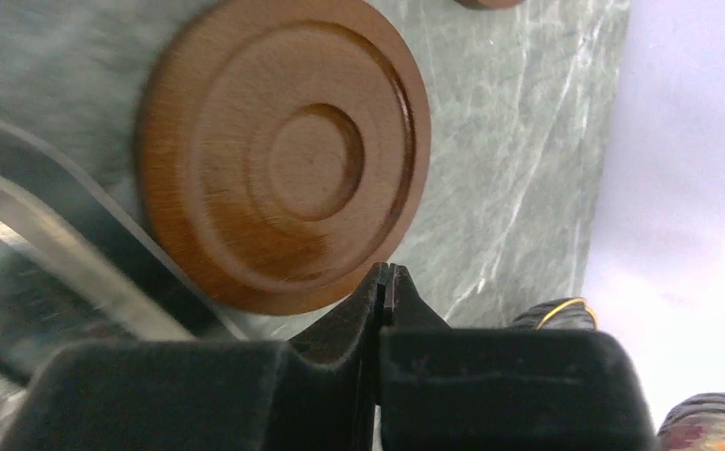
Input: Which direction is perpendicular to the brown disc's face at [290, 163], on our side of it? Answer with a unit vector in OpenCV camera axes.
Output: [0.62, 0.26, -0.74]
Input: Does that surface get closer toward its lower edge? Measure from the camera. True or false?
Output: False
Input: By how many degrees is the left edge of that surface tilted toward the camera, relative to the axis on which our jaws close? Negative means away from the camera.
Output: 45
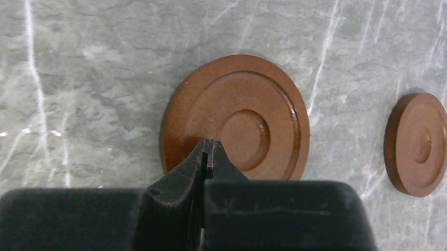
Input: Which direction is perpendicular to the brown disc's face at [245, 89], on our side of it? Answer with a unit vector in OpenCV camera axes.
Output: [0.46, 0.07, -0.88]
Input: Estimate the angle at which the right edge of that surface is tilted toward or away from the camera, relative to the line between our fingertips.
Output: 27° away from the camera
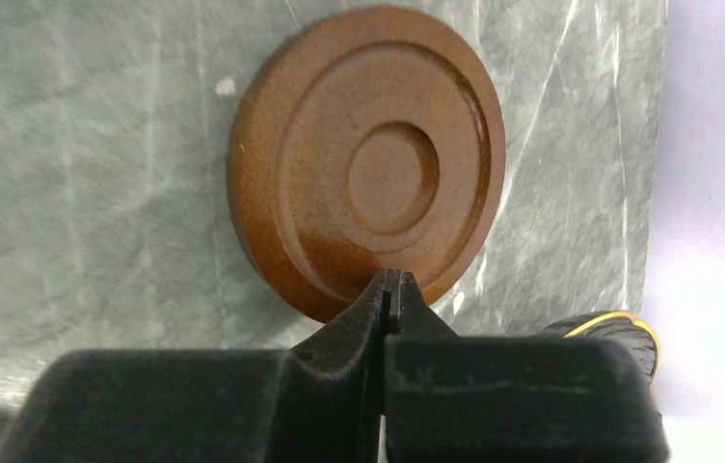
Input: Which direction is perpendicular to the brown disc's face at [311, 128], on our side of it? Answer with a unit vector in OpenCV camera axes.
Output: [0.53, 0.25, -0.81]
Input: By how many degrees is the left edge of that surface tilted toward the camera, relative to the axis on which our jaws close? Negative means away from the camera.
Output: 39
